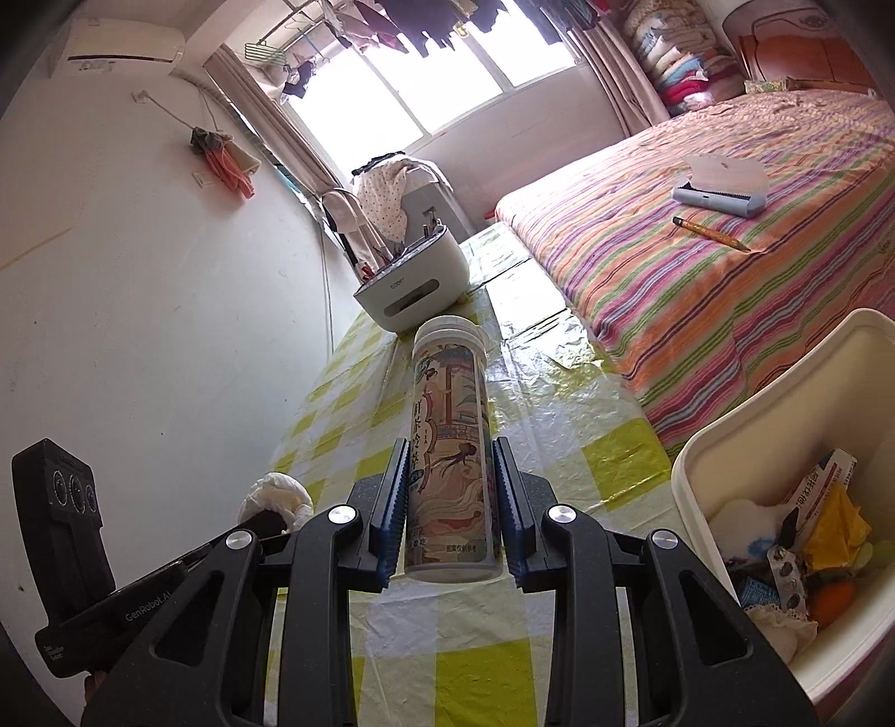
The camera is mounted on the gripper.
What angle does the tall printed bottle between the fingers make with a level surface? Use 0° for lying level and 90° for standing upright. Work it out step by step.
Ends: upper x=447, y=316; lower x=454, y=582
Axis, lower to upper (right, down, forward): [-0.02, -0.73, 0.69]
Up: [-0.56, -0.73, -0.40]
Result: 15°.
